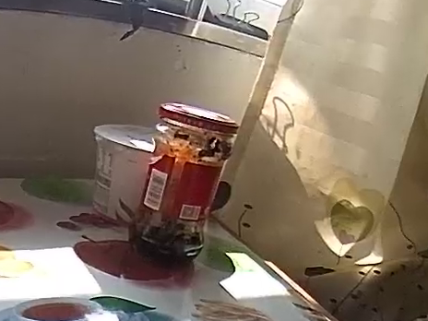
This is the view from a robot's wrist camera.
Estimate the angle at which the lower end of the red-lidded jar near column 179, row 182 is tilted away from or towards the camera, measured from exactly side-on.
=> away from the camera by 14 degrees
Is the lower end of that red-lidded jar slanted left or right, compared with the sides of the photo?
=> left
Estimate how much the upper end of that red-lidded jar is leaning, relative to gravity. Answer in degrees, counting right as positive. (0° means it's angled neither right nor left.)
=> -3
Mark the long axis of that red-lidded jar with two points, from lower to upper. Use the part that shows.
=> column 161, row 258 and column 196, row 106
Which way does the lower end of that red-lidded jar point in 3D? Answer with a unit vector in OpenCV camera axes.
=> x=-0.24, y=0.95, z=0.19
